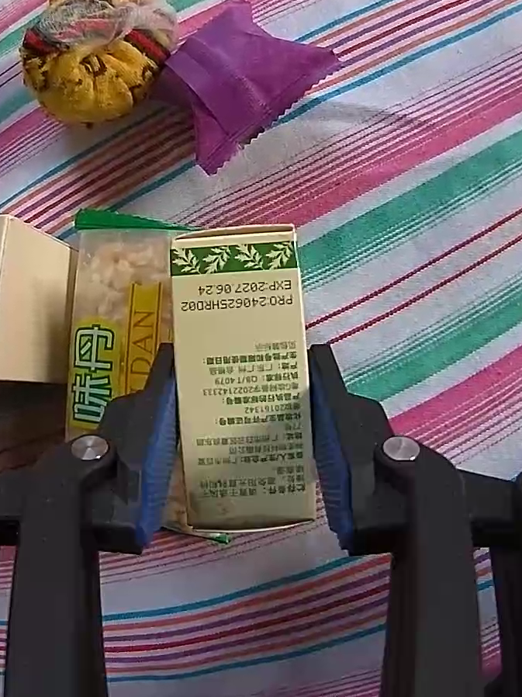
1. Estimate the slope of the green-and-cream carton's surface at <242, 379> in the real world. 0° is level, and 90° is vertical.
11°
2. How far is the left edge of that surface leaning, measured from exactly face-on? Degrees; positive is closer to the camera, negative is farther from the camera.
-3
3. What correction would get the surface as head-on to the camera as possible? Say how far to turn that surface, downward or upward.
Turn it 4° upward
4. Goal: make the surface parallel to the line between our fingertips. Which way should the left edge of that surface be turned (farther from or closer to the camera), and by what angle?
Turn it 3° closer to the camera
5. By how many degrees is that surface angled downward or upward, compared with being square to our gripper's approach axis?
29° upward
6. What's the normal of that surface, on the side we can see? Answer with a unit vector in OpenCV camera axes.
(-0.01, 0.00, -1.00)
